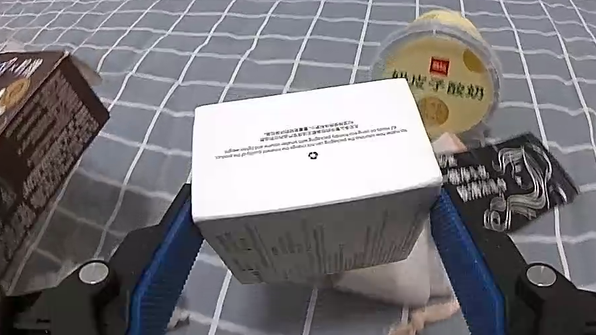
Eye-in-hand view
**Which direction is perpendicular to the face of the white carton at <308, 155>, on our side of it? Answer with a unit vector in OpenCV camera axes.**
x=-0.08, y=-0.47, z=-0.88

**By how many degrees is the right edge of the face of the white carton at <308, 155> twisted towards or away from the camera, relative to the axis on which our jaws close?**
2° towards

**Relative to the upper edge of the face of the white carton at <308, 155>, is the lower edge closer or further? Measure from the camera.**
closer

